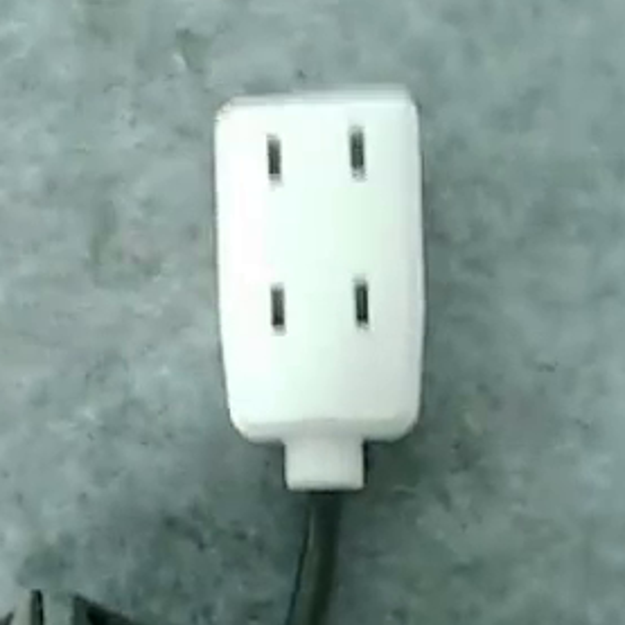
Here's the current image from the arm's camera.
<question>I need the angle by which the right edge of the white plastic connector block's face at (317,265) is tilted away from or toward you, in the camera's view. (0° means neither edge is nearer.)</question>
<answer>1 deg toward</answer>
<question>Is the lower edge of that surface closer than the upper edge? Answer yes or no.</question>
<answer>Yes</answer>
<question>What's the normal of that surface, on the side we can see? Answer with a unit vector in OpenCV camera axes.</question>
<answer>[-0.02, -0.15, -0.99]</answer>
